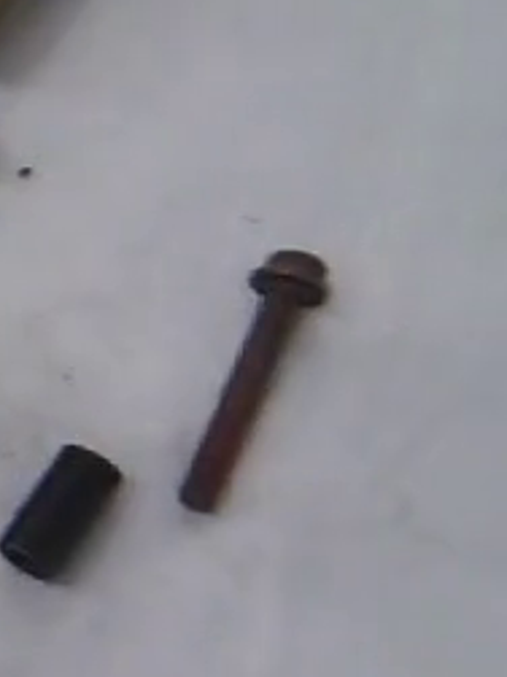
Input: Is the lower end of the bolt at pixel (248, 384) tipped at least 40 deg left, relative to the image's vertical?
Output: Nope
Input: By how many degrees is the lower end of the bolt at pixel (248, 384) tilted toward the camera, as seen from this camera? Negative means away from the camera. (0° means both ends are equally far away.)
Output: 19
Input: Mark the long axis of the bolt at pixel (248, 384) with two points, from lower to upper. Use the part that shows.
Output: (193, 510) and (305, 253)
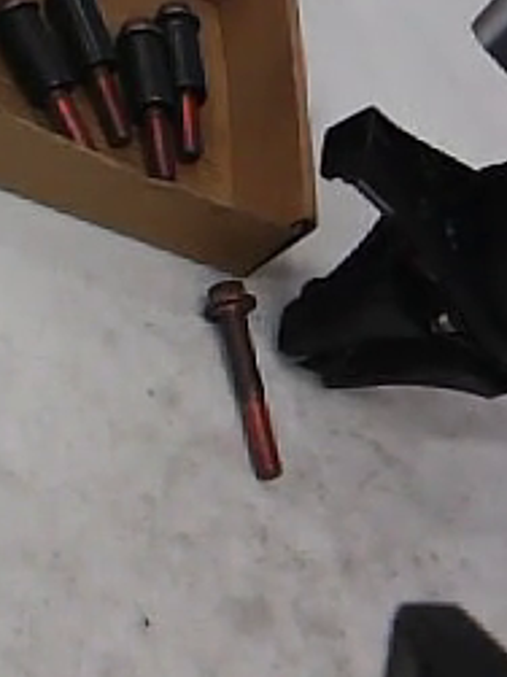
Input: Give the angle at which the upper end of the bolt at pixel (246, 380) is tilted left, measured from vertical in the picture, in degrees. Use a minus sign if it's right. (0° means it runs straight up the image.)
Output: 14
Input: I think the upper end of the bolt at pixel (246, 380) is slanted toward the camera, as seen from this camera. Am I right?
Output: Nope
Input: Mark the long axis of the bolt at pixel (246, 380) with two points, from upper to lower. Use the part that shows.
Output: (222, 281) and (270, 480)
